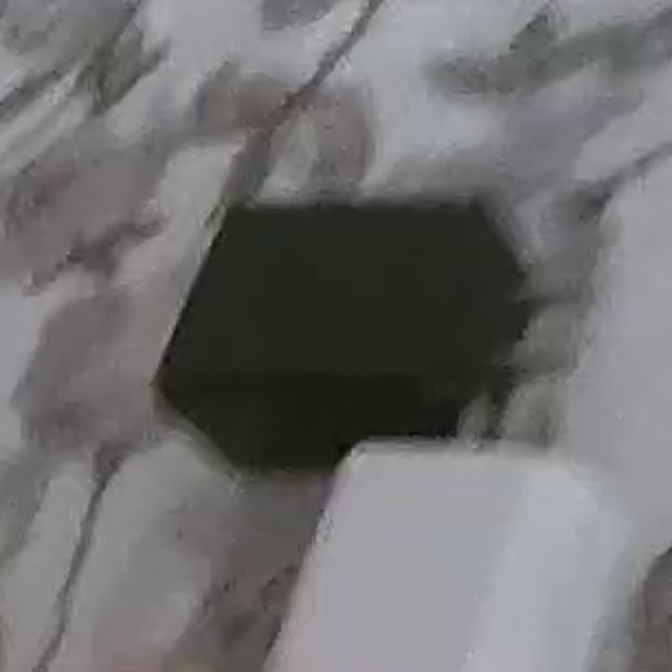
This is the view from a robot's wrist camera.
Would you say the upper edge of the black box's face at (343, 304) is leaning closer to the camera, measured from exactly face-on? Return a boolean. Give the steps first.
Normal (right, down, forward): x=-0.41, y=-0.53, z=-0.74
Result: False

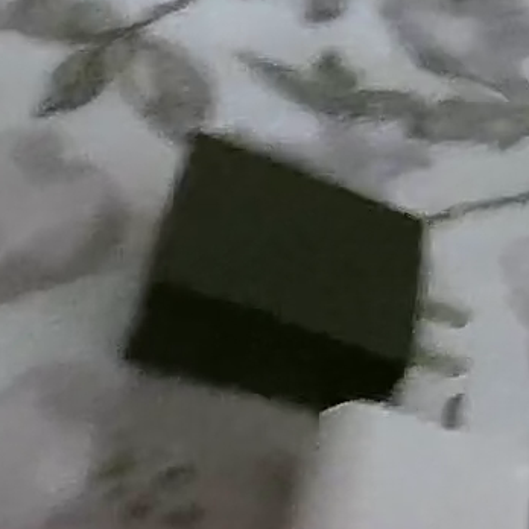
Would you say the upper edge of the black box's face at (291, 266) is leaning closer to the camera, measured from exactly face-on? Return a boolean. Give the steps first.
Normal (right, down, forward): x=0.34, y=-0.51, z=-0.79
Result: False

